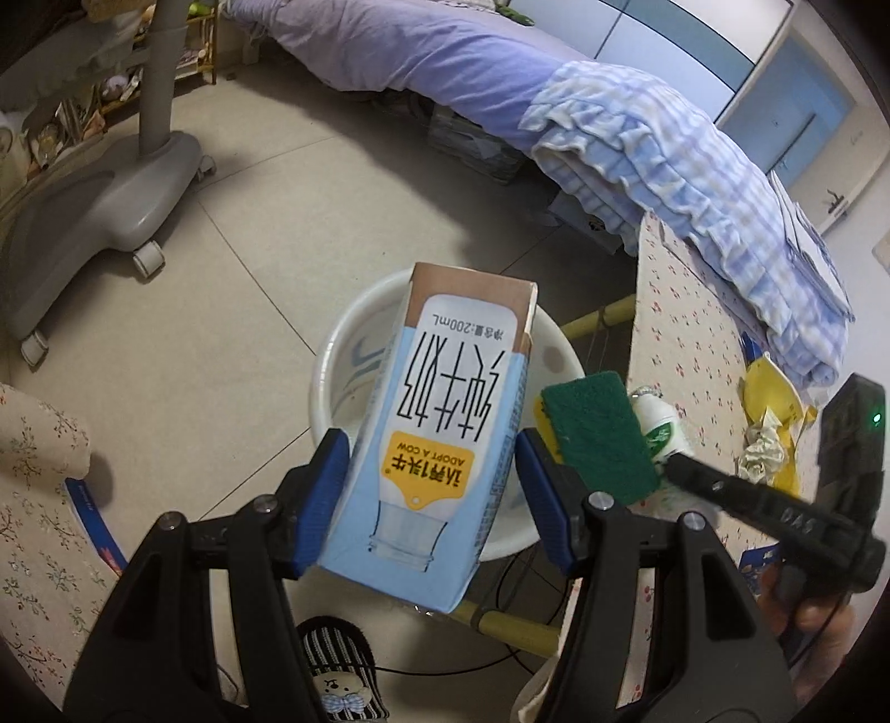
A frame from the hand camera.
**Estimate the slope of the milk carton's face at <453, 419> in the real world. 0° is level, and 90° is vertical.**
22 degrees

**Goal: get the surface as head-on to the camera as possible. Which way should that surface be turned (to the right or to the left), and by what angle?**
Turn it 2 degrees right

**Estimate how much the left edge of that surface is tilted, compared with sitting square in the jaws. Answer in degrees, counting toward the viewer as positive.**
-6

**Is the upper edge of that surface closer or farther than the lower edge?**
Farther

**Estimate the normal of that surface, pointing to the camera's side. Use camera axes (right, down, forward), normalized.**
(-0.05, -0.30, -0.95)

